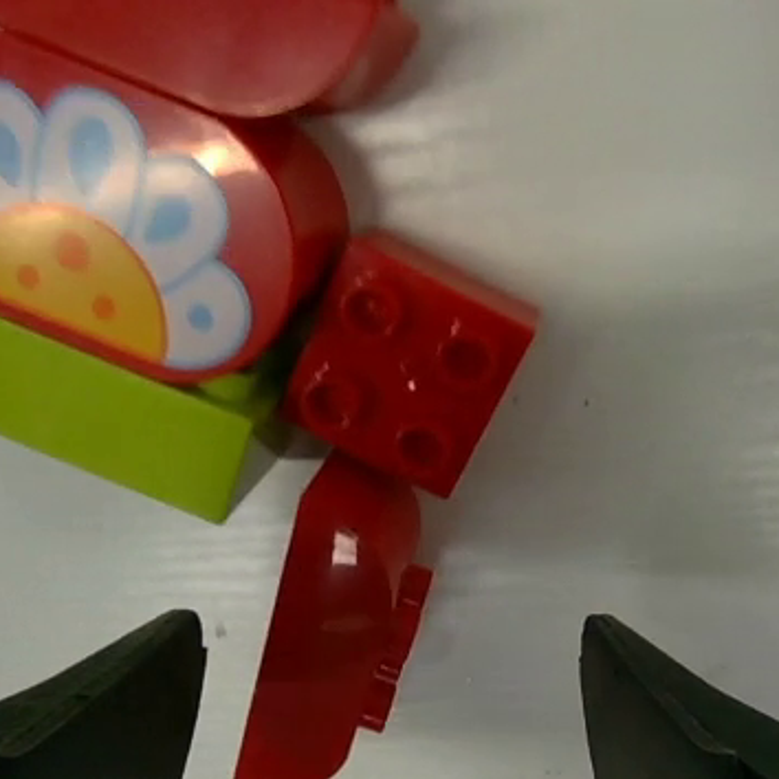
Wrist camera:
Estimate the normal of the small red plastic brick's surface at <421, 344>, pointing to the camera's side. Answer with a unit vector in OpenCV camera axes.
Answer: [-0.16, 0.18, -0.97]
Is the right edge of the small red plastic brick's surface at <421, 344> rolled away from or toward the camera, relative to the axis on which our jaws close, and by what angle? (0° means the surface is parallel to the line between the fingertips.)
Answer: Toward by 7°
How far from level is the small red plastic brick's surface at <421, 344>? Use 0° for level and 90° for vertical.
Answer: 5°
